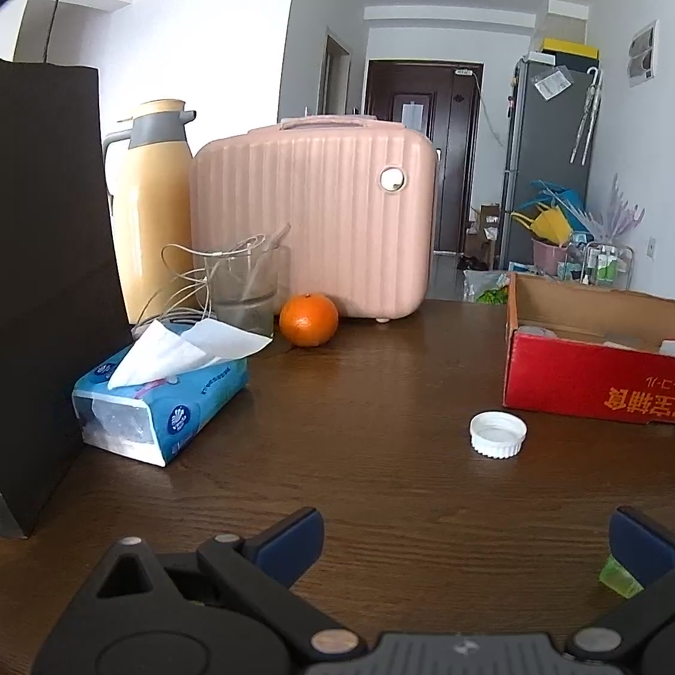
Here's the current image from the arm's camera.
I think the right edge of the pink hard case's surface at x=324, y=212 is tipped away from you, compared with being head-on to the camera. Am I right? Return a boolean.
False
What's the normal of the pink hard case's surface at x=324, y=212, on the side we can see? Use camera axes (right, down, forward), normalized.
x=-0.18, y=0.39, z=-0.90
